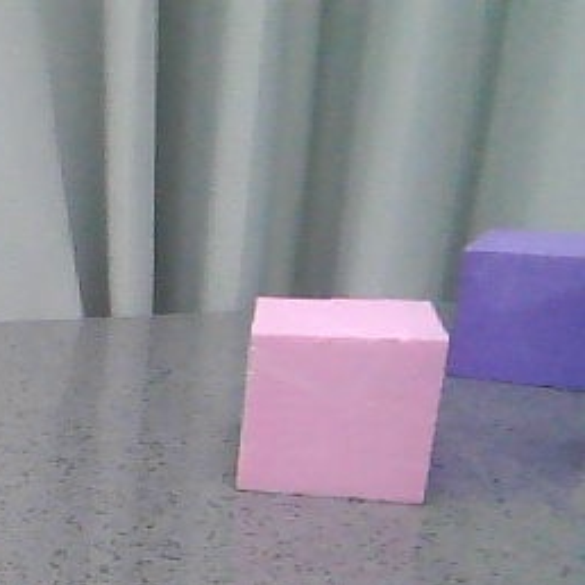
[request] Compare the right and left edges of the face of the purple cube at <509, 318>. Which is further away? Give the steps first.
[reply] Normal (right, down, forward): x=-0.30, y=0.19, z=-0.93
Result: Left.
